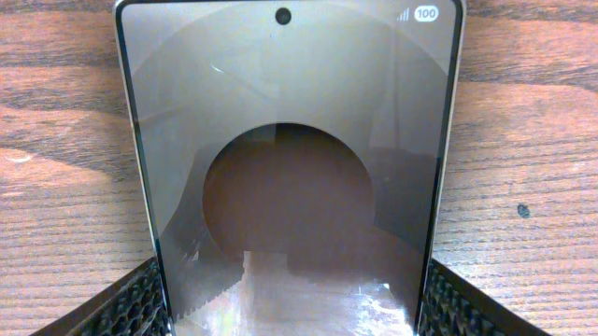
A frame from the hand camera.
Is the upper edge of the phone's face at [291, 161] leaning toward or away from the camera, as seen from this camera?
toward

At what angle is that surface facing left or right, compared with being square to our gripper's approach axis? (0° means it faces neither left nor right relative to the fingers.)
0 degrees

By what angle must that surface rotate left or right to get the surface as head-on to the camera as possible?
turn it 1 degree right

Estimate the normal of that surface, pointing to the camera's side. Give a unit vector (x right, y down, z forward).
x=0.00, y=0.32, z=-0.95

